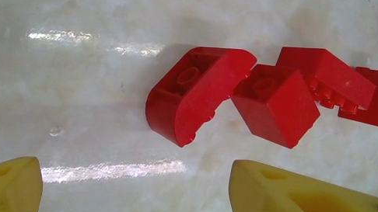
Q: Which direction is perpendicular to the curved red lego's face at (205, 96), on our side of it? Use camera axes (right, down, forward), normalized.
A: (0.55, 0.22, -0.80)
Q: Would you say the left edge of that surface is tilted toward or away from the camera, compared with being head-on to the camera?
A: toward the camera
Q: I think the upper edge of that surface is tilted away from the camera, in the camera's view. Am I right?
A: no
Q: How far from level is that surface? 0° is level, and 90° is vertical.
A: 1 degree
